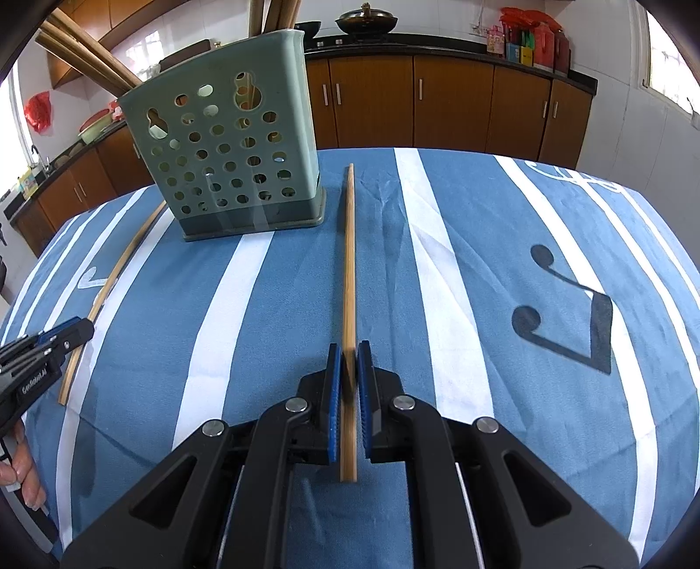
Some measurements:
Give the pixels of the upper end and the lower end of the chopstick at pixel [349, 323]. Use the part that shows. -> [350, 163] and [347, 481]
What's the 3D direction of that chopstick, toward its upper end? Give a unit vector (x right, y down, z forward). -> [0.01, -0.76, 0.64]
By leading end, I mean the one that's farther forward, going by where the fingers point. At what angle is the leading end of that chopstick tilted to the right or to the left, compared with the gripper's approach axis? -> 0 degrees
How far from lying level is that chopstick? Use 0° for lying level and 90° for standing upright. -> 0 degrees
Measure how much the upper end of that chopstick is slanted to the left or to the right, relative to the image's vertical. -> 1 degree to the right
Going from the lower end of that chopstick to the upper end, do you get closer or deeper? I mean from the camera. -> Deeper
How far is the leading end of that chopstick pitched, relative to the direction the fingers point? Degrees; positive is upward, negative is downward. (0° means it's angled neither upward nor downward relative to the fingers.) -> 35
